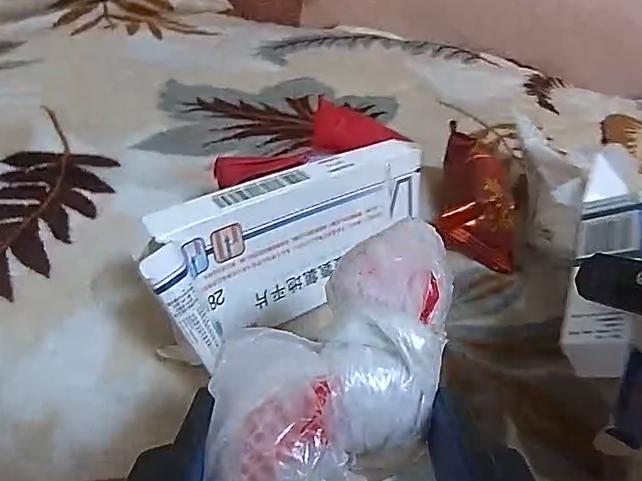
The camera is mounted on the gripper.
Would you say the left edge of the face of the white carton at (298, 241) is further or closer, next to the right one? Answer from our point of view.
closer

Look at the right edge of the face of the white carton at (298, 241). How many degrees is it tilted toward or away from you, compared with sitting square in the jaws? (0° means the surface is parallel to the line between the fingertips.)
35 deg away

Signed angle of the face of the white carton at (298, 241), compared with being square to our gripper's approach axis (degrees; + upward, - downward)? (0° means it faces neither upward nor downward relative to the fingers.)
-6

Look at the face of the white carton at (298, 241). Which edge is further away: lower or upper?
lower

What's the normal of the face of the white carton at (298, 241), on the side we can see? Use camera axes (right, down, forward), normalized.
[0.57, 0.27, -0.78]

